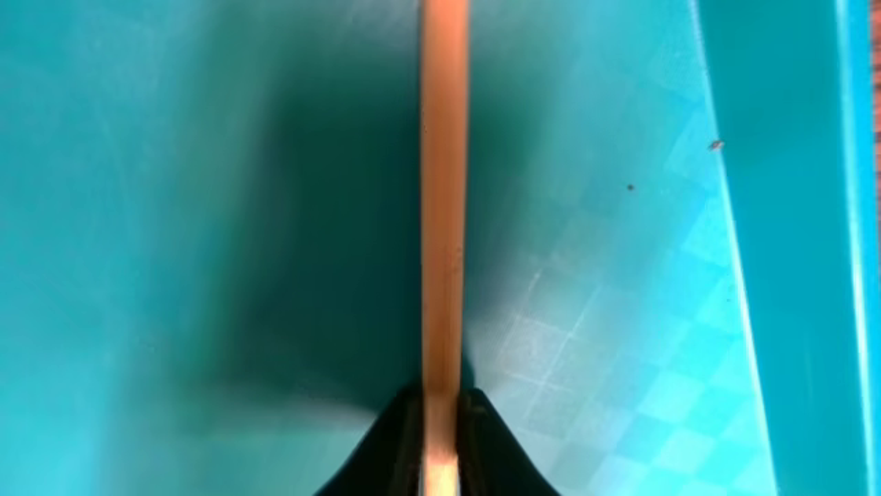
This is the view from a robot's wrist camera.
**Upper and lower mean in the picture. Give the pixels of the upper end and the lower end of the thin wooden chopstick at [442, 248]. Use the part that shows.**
[445, 0] and [438, 495]

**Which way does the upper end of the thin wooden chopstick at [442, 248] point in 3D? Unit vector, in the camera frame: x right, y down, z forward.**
x=0.01, y=-0.97, z=-0.26

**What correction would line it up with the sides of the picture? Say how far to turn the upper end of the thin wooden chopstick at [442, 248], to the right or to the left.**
Turn it 1 degree to the left.

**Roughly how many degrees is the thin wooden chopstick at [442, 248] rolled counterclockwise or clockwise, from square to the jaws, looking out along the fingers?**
0 degrees.

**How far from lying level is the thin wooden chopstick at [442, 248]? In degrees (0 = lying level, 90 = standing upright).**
3 degrees.

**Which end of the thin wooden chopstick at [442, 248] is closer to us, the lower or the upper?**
The upper end.

